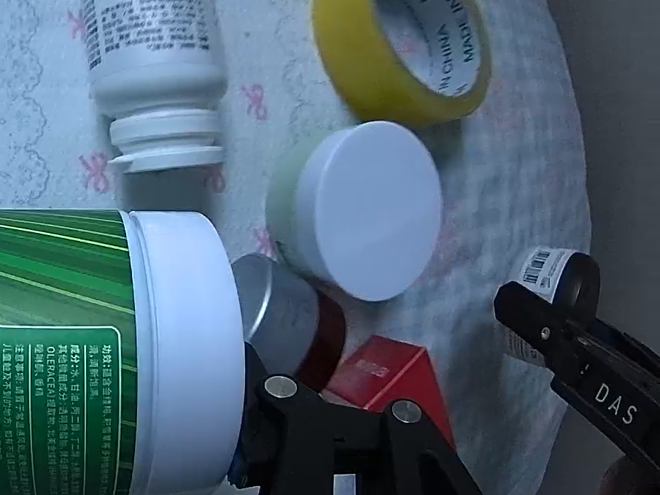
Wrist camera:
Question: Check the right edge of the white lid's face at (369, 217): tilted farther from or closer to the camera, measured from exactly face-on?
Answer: farther

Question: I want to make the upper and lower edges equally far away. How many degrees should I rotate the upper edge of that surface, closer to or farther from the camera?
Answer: turn it farther from the camera by 2 deg

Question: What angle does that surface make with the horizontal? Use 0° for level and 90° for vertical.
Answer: 2 deg

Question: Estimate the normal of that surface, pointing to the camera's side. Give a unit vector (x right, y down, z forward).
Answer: (0.56, 0.09, -0.83)

